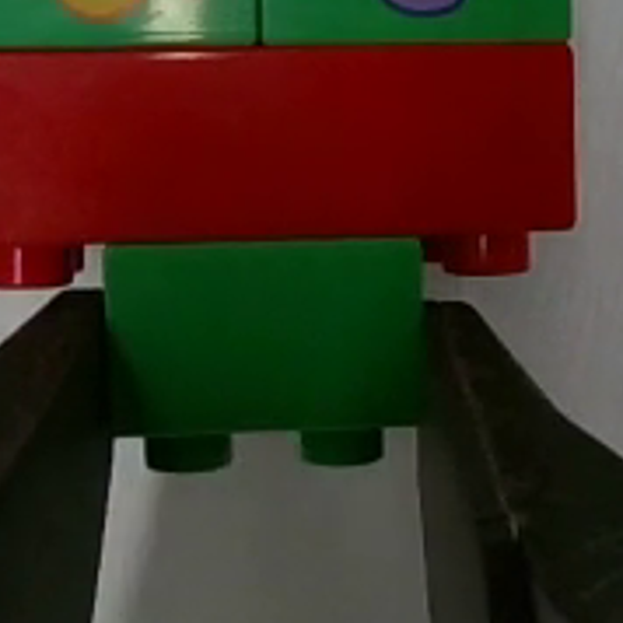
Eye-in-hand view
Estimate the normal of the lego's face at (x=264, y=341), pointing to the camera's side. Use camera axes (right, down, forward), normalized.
[0.09, 0.13, -0.99]
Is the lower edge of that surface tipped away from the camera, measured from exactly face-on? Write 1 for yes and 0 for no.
1
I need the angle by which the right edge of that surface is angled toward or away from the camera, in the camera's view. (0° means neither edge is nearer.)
away from the camera by 4 degrees
